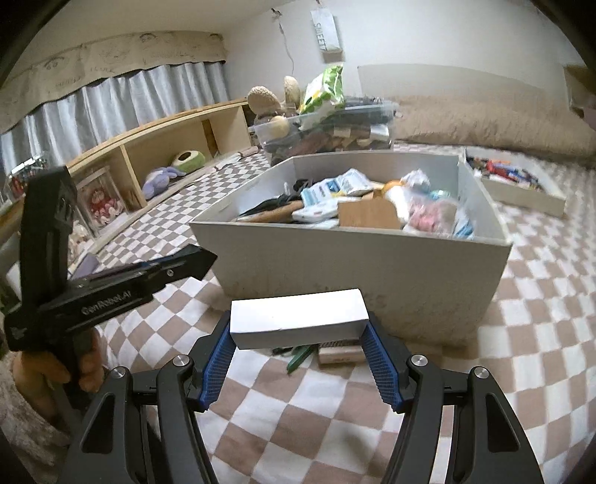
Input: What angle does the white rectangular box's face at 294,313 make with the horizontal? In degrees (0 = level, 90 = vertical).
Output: 13°
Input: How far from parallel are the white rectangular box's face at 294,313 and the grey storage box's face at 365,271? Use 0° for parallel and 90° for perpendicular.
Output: 88°
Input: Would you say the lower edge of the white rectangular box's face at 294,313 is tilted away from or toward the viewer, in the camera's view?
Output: toward
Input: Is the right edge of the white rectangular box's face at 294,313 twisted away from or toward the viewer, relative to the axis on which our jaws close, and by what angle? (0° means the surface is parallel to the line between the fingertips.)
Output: 1° toward
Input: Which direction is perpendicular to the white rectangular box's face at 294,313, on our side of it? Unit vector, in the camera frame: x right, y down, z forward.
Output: (-0.03, -0.78, -0.63)
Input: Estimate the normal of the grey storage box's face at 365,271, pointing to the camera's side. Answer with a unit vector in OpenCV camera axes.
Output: (-0.45, 0.54, -0.71)
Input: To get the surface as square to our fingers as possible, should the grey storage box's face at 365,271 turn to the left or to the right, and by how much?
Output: turn it 29° right
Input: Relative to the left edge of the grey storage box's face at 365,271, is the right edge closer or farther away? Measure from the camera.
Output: closer
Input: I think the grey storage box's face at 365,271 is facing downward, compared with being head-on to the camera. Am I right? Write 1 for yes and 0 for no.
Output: 1
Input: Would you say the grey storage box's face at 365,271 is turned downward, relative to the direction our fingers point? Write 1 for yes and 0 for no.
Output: 1
